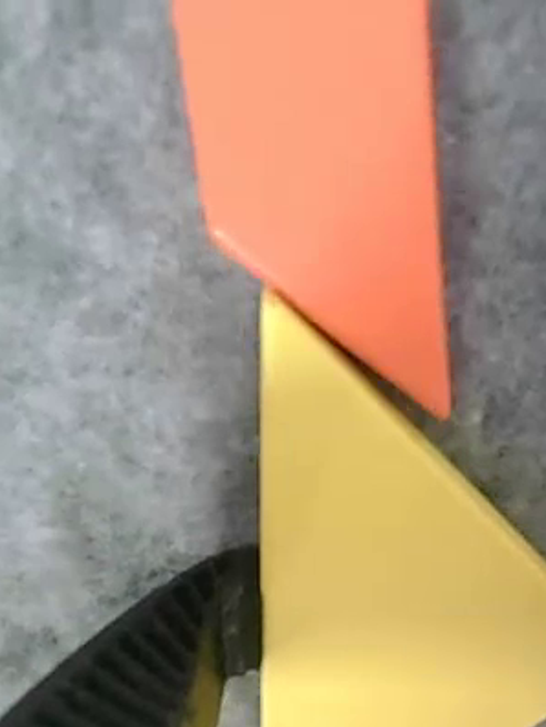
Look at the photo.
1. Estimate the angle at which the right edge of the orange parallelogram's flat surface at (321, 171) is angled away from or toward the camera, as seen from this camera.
0°
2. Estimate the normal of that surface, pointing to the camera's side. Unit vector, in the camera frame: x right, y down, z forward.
[-0.05, 0.33, -0.94]
